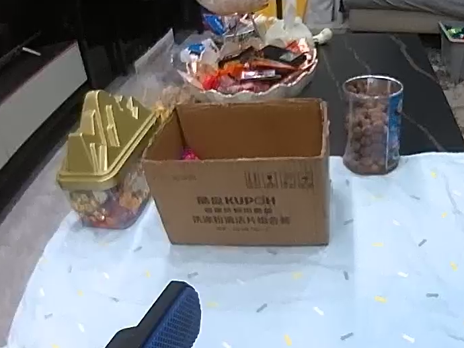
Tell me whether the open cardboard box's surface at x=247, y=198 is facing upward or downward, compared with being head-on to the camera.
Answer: downward
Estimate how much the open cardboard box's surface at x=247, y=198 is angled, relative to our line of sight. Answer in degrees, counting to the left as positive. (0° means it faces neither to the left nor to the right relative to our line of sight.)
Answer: 13
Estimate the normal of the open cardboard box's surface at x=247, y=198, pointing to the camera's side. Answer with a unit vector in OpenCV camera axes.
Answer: [-0.21, 0.62, -0.76]
